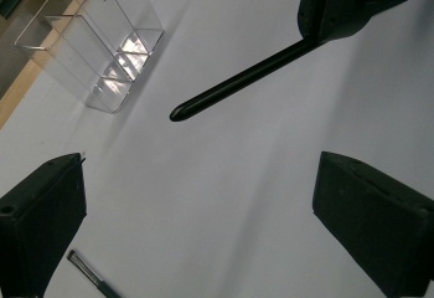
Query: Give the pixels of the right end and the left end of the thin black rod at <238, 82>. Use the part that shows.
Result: <319, 38> and <170, 119>
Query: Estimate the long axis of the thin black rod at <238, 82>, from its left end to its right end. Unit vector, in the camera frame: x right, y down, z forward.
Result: (0.84, -0.49, 0.26)
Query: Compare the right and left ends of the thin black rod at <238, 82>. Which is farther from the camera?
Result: Right.
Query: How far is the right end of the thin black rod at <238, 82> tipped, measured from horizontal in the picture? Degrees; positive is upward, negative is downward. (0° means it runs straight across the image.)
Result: 29
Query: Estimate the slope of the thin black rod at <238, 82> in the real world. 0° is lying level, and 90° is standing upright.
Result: 13°.
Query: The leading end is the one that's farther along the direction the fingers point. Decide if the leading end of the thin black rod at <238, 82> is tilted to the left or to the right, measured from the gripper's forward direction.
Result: Right.
